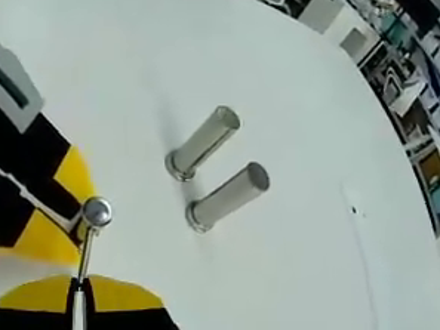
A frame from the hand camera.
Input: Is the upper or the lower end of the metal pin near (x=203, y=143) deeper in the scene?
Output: lower
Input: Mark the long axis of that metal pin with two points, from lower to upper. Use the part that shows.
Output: (x=171, y=174) and (x=233, y=111)
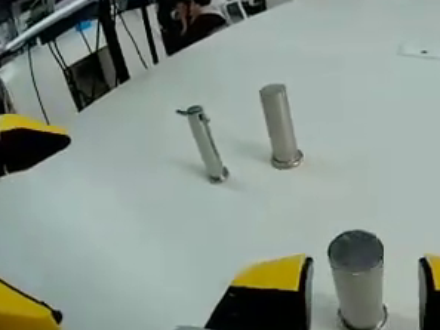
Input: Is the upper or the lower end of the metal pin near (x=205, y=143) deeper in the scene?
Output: lower
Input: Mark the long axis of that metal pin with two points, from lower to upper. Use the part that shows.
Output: (x=220, y=182) and (x=192, y=104)
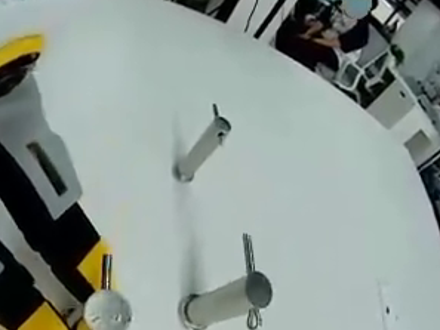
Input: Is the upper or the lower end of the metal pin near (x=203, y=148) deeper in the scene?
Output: lower
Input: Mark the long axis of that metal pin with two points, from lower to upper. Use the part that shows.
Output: (x=177, y=178) and (x=229, y=117)
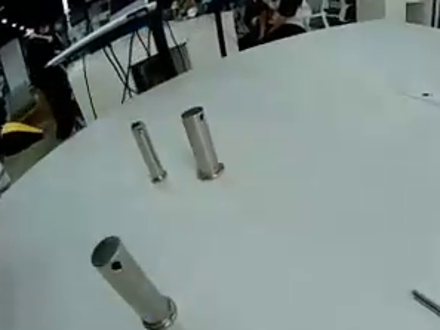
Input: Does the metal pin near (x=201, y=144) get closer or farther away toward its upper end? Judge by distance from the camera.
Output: closer
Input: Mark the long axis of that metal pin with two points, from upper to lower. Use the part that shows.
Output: (x=190, y=108) and (x=213, y=179)
